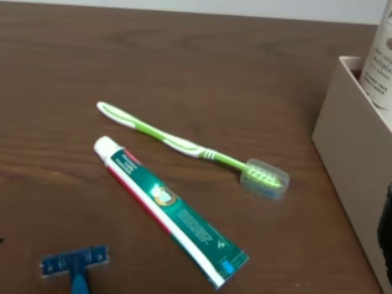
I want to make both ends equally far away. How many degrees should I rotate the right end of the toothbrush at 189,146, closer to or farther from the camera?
turn it farther from the camera by 21°
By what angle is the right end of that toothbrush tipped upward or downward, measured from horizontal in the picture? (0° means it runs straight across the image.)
down by 23°
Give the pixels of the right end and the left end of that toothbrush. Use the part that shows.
286,187 and 95,107
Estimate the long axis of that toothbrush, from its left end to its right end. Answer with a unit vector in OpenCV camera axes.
(0.88, 0.36, -0.32)
